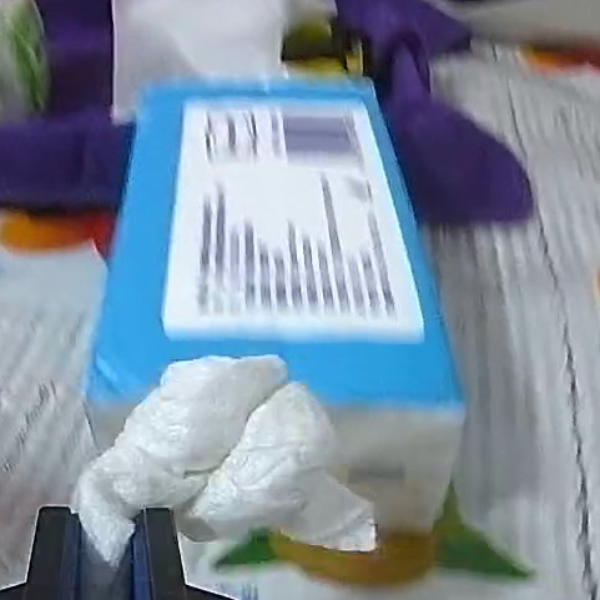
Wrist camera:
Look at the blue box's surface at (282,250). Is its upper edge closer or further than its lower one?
Further.
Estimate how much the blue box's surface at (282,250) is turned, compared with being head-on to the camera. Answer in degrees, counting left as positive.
-3
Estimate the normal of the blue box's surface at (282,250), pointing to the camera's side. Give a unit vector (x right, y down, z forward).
[0.05, -0.73, -0.68]
